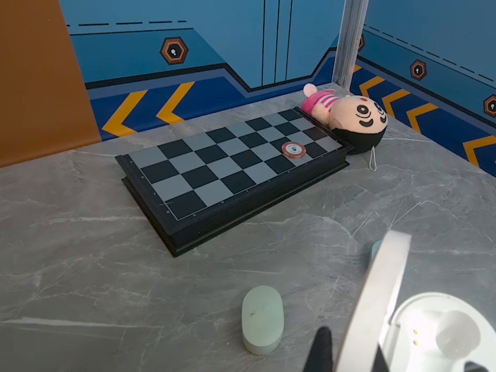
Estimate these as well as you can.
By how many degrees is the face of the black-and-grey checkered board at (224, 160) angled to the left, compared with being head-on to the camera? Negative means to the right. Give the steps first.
Normal (right, down, forward): (0.01, -0.75, -0.66)
Result: 2
